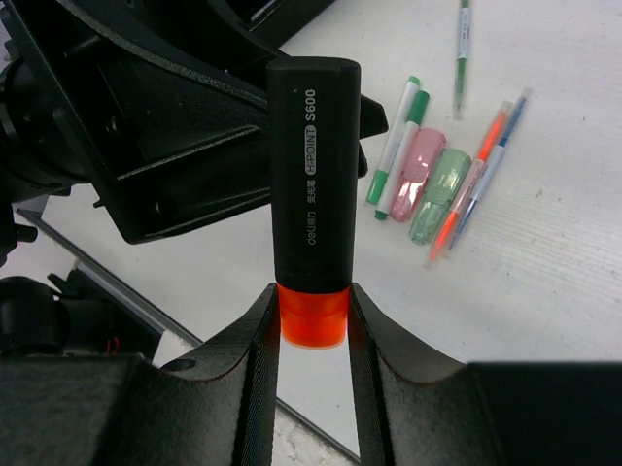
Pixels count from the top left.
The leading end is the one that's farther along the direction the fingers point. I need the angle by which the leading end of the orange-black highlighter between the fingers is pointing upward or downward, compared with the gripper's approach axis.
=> 66 deg up
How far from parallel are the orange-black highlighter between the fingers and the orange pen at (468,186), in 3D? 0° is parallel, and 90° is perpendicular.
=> 32 deg
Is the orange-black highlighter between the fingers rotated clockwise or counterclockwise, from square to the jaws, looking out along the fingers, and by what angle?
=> 0 deg
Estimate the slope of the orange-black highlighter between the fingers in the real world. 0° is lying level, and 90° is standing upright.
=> 30 deg
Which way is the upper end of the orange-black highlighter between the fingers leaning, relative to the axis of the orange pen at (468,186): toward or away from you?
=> toward
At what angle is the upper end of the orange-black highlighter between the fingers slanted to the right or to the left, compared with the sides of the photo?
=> 0 deg
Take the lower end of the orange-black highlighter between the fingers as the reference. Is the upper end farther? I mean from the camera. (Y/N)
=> N
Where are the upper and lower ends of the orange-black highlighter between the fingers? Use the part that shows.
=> (313,57) and (314,348)
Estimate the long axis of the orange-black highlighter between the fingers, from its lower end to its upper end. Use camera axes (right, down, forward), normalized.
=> x=0.00, y=-0.91, z=-0.42
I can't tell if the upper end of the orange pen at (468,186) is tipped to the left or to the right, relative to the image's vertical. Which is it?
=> right
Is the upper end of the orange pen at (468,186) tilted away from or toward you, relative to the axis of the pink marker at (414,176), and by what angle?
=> 2 deg away
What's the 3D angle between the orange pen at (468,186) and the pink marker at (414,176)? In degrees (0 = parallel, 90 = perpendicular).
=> 4 deg
